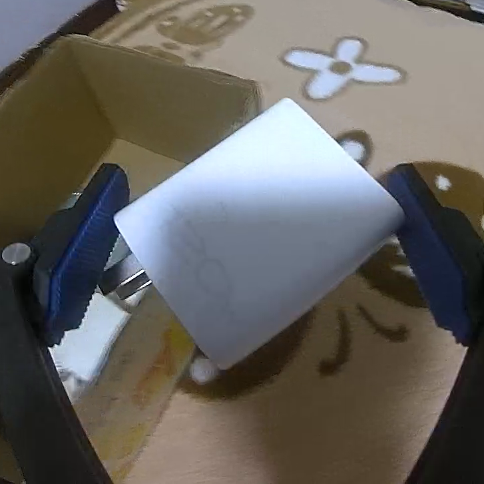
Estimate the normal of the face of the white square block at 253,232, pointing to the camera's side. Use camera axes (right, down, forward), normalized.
x=-0.04, y=-0.19, z=-0.98
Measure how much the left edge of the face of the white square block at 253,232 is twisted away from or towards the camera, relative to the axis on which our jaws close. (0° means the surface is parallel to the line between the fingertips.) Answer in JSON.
{"direction": "away", "degrees": 1}
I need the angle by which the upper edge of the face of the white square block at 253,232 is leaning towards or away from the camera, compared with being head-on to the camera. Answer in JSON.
{"direction": "away", "degrees": 12}
